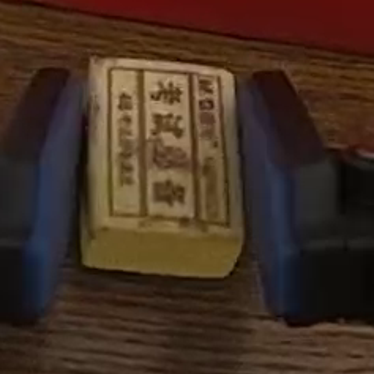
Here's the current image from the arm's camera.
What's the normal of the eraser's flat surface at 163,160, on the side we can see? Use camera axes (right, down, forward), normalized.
x=0.13, y=-0.53, z=-0.84
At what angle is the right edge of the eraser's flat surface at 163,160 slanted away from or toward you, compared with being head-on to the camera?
Away by 8 deg.
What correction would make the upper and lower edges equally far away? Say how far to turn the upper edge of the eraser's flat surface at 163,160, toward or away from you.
Turn it toward me by 33 deg.
